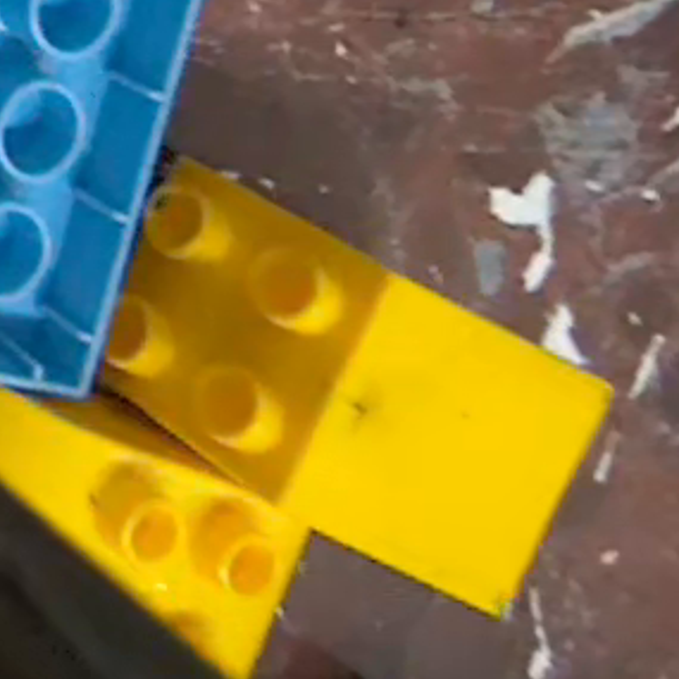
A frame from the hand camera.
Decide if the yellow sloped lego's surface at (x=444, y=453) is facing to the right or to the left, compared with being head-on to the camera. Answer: Right
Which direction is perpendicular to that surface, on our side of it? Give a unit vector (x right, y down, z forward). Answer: (0.69, 0.41, -0.59)
